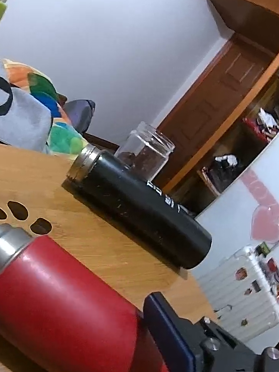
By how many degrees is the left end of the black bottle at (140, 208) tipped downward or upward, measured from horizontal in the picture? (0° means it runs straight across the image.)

37 deg up

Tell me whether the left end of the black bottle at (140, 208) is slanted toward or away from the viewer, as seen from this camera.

Toward

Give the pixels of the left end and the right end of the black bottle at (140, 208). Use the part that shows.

(74, 161) and (203, 259)

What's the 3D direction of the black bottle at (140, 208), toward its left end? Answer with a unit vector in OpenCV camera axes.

[-0.79, -0.59, -0.19]

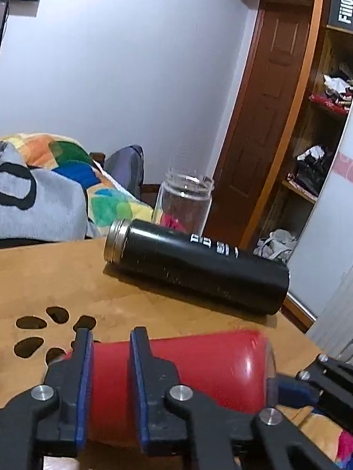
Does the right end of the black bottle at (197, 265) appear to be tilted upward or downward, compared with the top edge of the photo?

Down

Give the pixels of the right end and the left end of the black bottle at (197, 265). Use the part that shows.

(285, 295) and (107, 236)

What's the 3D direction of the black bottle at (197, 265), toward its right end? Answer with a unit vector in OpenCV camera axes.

[0.95, 0.30, 0.03]

